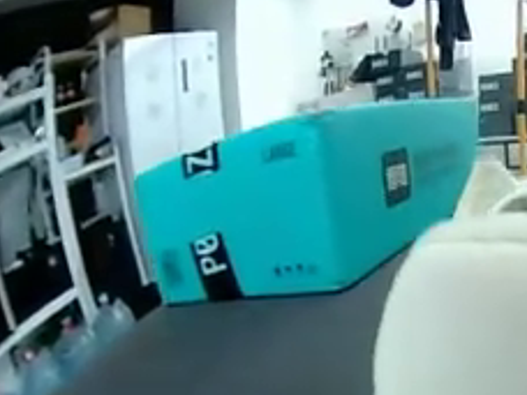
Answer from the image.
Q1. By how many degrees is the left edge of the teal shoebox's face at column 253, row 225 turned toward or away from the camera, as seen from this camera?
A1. away from the camera by 42 degrees

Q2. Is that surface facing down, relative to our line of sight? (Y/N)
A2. Y

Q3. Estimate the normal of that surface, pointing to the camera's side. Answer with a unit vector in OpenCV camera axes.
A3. [-0.64, 0.24, -0.73]

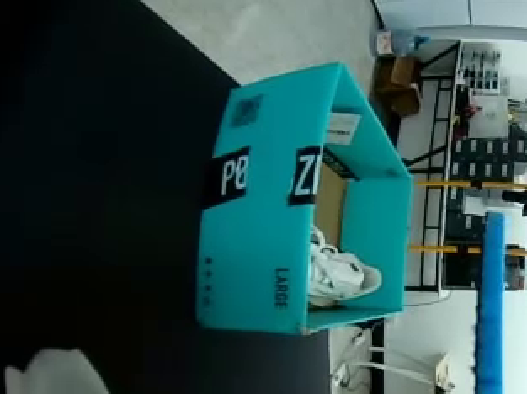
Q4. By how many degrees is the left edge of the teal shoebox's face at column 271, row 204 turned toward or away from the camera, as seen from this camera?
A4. away from the camera by 36 degrees

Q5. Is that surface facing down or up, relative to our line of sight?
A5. up

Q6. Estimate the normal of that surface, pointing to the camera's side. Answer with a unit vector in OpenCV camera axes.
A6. [-0.60, -0.24, -0.77]

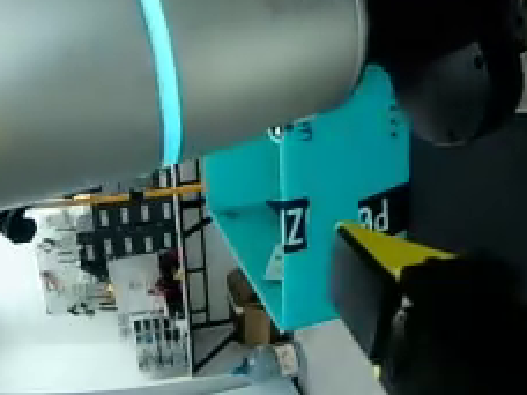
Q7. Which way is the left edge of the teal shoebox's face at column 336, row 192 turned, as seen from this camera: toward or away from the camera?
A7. toward the camera

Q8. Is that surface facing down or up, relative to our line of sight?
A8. down

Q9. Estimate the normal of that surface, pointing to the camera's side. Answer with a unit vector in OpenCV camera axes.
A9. [0.33, 0.30, -0.89]

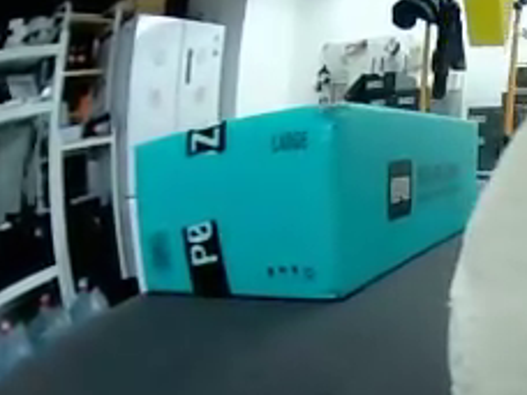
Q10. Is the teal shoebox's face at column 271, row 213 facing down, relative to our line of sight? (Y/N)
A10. Y

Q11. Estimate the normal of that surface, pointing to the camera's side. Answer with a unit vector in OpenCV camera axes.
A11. [-0.63, 0.13, -0.77]

